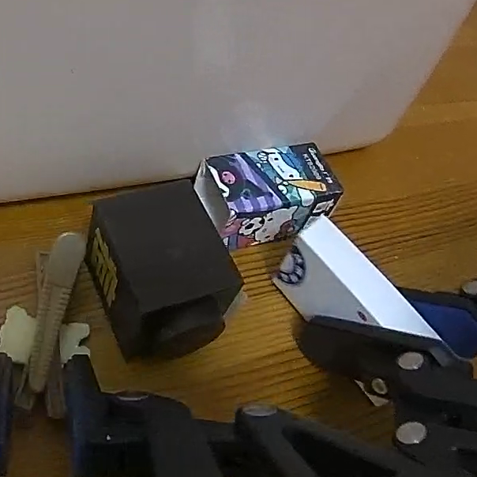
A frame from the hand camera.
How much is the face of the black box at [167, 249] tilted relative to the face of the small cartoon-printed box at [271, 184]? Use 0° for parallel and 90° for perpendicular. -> 4 degrees
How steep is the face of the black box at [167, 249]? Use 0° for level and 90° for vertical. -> 0 degrees
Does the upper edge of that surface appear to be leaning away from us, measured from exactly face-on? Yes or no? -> yes
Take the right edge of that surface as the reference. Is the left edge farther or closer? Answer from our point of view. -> closer
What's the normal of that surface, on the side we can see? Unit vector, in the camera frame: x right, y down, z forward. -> x=0.31, y=-0.56, z=-0.77
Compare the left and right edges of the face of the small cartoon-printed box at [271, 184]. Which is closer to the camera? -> the left edge
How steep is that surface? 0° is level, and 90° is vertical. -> 4 degrees
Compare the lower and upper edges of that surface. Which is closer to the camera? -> the lower edge
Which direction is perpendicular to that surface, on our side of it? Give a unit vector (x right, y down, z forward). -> x=0.34, y=-0.52, z=-0.78
